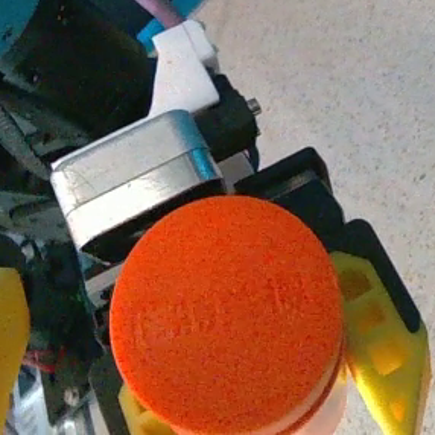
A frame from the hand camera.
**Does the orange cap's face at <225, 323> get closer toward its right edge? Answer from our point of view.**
Yes

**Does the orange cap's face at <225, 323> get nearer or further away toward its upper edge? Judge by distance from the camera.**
Further away

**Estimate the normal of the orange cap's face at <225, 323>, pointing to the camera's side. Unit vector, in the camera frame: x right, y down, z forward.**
x=-0.15, y=-0.41, z=-0.90

